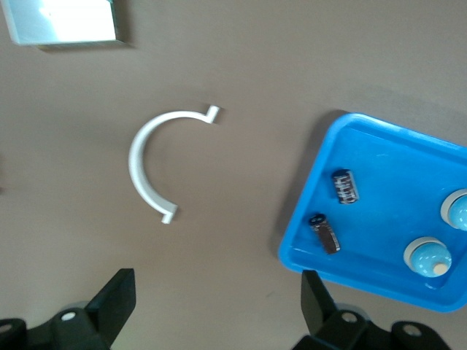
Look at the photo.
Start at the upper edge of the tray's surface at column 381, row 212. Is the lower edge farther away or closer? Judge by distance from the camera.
farther away
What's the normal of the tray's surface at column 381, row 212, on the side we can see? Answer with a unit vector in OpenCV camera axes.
x=-0.04, y=0.30, z=-0.95
